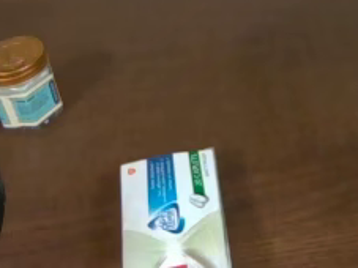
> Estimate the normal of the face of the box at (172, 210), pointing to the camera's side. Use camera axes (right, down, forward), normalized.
(-0.13, -0.70, -0.70)
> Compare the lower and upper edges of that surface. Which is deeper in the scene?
the upper edge
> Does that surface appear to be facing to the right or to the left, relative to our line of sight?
to the left
